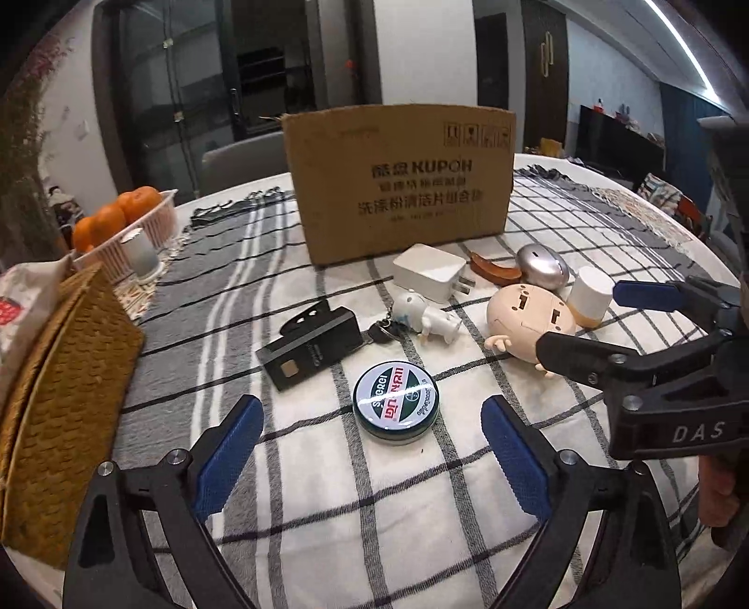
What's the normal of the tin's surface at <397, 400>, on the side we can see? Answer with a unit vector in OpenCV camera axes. [-0.06, -0.75, -0.66]
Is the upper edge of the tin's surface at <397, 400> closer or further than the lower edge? Further
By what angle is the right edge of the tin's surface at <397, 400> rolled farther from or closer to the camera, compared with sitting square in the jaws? 5° closer
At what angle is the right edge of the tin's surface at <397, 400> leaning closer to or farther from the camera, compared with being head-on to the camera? 0°
